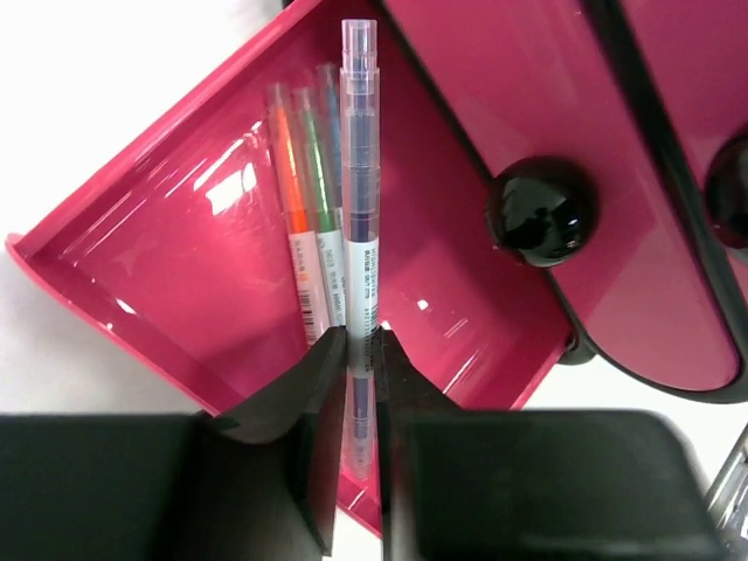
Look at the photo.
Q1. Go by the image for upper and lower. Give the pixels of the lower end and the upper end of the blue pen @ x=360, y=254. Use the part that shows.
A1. x=362, y=477 and x=359, y=20

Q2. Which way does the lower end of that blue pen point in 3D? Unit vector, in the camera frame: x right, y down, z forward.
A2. x=-0.01, y=0.90, z=0.44

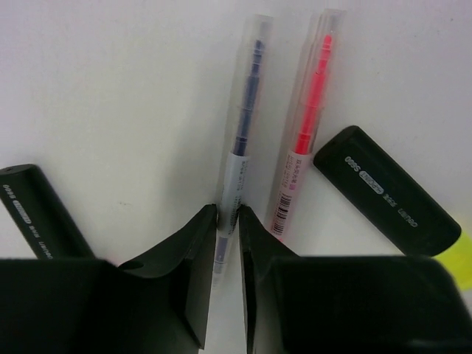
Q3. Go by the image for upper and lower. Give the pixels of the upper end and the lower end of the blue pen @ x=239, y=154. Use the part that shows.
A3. x=264, y=16 and x=215, y=284

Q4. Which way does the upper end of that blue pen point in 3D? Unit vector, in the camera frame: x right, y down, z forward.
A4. x=0.16, y=-0.88, z=-0.44

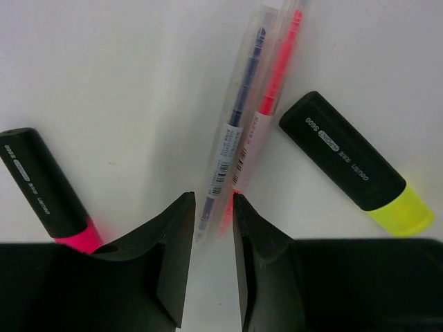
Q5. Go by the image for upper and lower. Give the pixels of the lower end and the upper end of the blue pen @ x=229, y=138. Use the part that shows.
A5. x=197, y=240 and x=264, y=28

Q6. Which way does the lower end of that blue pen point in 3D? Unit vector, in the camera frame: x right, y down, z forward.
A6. x=-0.25, y=0.81, z=0.52

